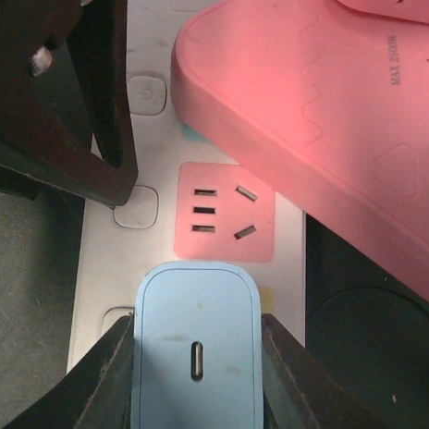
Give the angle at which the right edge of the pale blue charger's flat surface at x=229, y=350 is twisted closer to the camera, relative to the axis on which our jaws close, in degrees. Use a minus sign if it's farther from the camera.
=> 0
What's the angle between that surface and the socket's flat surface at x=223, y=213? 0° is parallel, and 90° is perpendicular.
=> 6°
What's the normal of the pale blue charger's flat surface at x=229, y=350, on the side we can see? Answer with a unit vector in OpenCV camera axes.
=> [0.06, -0.26, -0.96]
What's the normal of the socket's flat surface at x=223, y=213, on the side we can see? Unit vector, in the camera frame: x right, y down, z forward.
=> [0.07, -0.16, -0.98]
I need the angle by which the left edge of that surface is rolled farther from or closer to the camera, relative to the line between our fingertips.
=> 1° closer
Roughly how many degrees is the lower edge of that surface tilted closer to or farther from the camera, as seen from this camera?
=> 9° closer
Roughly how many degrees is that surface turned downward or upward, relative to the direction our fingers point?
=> 36° up
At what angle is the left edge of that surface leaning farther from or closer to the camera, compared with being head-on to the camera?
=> 5° closer
